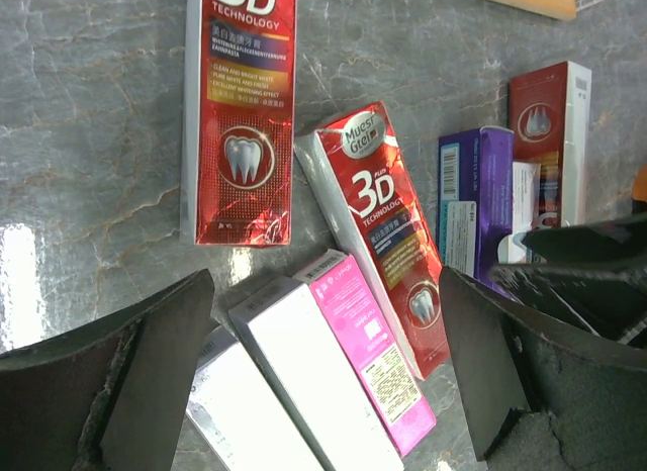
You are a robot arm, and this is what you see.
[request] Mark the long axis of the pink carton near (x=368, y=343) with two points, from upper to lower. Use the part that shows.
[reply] (x=323, y=253) and (x=420, y=446)
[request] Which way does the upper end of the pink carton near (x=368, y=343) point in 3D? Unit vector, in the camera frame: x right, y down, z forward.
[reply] (-0.43, -0.86, -0.28)
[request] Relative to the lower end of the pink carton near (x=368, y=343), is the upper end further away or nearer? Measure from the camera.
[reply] nearer
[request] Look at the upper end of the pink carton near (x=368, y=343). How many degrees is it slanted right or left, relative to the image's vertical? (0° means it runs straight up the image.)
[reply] 27 degrees left
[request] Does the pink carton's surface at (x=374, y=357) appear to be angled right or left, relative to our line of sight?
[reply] right
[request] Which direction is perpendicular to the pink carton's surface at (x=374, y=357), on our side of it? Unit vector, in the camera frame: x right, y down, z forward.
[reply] (0.48, 0.05, -0.87)
